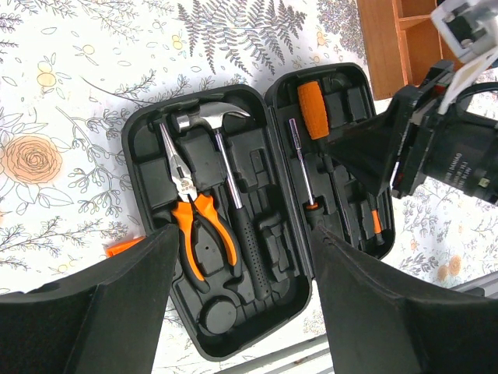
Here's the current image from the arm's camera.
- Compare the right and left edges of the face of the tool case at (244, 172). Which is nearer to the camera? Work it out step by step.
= Normal (right, down, forward): (0.48, 0.08, -0.87)
Result: The left edge
